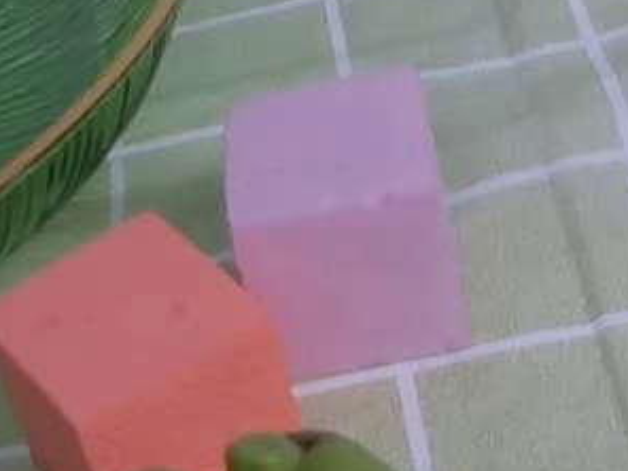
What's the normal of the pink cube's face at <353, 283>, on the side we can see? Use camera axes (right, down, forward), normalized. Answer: x=0.10, y=0.62, z=-0.78
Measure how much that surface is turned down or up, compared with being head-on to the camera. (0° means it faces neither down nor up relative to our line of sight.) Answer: Down by 40 degrees
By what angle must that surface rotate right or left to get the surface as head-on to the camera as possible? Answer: Turn it left by 8 degrees
